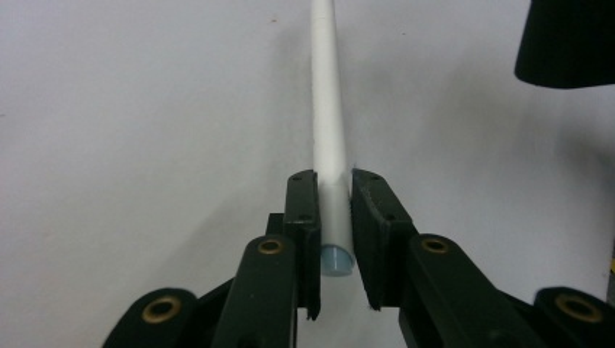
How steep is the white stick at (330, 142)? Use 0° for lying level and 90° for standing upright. 0 degrees.
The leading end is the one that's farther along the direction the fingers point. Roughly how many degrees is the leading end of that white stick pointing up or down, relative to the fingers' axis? 44 degrees up.
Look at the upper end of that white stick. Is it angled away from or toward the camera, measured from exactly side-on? Away from the camera.
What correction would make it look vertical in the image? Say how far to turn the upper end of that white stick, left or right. Turn it 4 degrees right.
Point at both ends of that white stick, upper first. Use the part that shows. (320, 0) and (338, 275)
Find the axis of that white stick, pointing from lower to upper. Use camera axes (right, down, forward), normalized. (-0.02, -0.88, 0.48)
